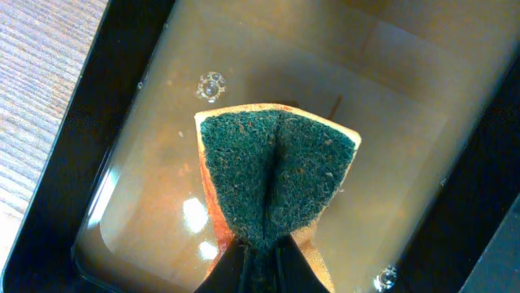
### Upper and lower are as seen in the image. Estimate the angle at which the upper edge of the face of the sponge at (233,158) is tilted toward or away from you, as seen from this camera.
4 degrees away

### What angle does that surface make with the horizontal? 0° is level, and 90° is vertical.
14 degrees

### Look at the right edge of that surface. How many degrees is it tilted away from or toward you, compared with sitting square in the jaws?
5 degrees away

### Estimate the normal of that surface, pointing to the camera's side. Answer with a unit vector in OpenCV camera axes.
(0.08, -0.12, -0.99)

